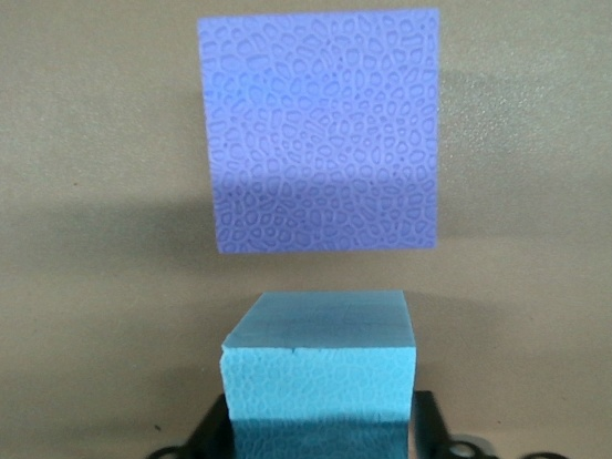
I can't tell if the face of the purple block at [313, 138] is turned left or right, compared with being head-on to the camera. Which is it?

Left

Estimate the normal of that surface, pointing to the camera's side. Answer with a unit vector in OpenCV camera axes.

(-0.17, 0.13, -0.98)

